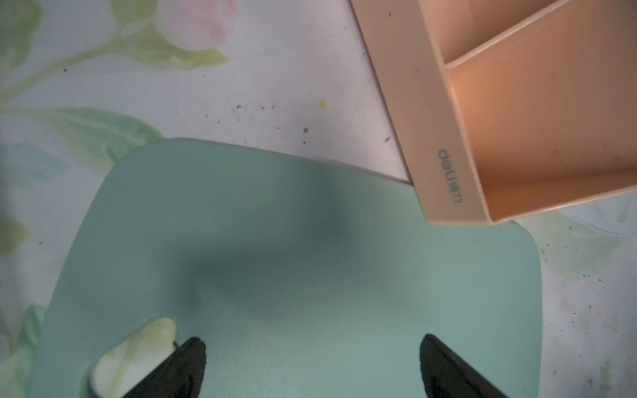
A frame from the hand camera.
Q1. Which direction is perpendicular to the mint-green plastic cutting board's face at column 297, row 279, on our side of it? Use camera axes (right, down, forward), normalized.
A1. (0.32, -0.06, -0.95)

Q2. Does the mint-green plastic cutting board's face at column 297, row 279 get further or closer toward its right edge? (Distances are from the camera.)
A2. further

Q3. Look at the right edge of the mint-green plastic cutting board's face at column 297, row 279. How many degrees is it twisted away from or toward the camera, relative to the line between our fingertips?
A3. 17° away

